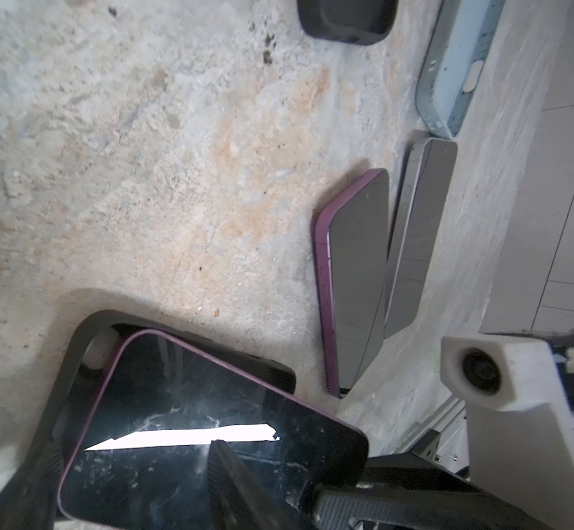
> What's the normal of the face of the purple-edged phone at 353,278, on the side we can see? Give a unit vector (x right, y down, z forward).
[0.83, 0.20, -0.51]
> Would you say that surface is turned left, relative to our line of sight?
No
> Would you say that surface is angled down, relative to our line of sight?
Yes
